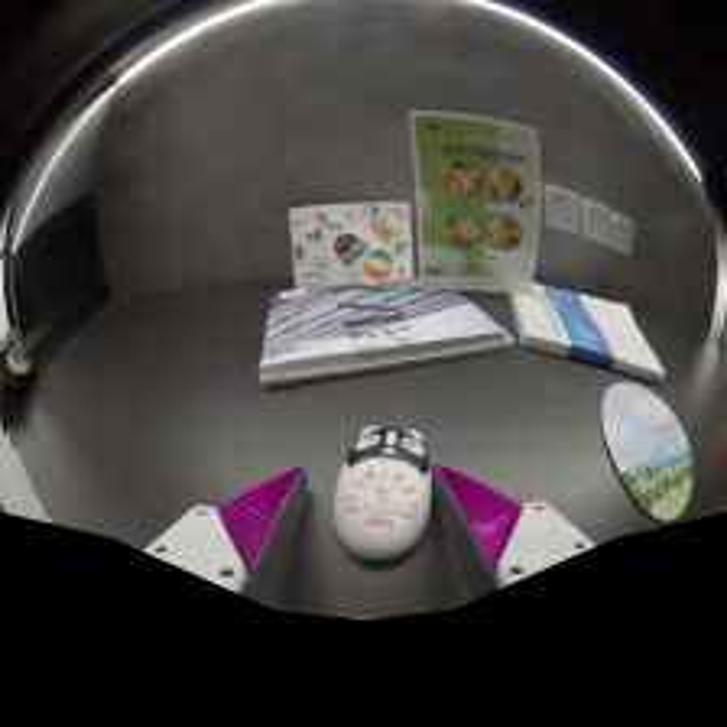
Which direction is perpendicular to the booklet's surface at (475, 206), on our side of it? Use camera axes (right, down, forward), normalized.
x=-0.12, y=0.59, z=-0.80
